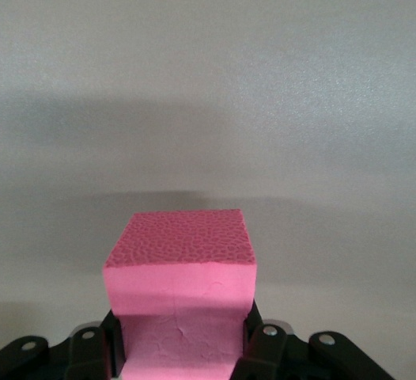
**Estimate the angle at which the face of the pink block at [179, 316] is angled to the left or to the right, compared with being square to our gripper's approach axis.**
to the right by 1 deg

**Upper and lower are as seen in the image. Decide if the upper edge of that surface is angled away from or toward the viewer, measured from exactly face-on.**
toward the viewer

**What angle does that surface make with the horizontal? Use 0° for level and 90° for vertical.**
2 deg

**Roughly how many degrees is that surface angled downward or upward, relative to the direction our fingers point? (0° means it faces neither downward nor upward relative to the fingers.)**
downward by 9 deg

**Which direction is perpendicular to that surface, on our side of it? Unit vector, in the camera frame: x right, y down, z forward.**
x=0.03, y=0.26, z=-0.96

